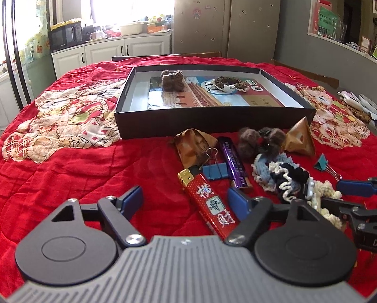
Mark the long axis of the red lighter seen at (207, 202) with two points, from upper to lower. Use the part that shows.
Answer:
(185, 168) and (230, 235)
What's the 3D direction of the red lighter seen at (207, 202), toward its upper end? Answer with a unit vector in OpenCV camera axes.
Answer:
(-0.45, -0.62, 0.64)
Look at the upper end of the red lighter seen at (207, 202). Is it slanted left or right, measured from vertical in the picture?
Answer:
left
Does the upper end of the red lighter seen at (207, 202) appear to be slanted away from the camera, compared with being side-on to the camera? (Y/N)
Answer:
Y
